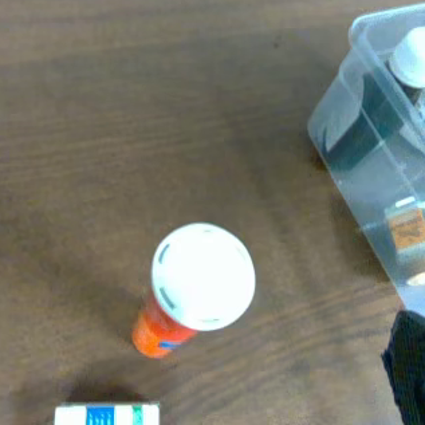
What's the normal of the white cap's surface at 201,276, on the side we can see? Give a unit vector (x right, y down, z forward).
(0.21, -0.38, -0.90)
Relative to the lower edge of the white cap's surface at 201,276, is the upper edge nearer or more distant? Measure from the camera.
more distant
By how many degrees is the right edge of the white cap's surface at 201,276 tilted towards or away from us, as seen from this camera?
11° away from us
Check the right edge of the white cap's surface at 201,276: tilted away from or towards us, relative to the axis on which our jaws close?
away from us
